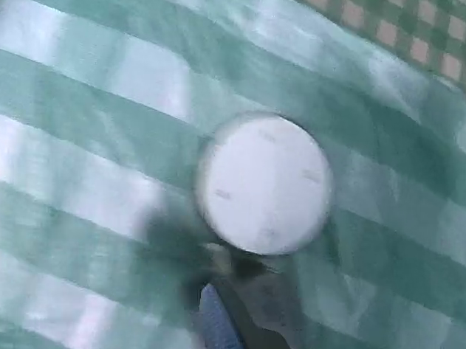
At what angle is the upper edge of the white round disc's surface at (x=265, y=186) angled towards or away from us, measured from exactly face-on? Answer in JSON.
{"direction": "none", "degrees": 0}
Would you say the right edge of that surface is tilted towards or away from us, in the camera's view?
away
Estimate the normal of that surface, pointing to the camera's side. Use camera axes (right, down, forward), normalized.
(0.24, -0.03, -0.97)
